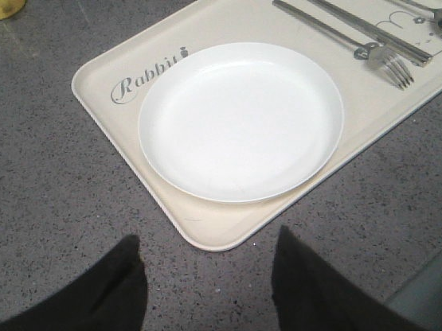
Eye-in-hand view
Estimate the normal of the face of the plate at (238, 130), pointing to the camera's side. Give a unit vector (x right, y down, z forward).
x=-0.11, y=-0.53, z=-0.84
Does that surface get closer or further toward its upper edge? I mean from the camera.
further
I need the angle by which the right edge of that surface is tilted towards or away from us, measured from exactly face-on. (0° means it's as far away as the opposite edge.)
5° towards us
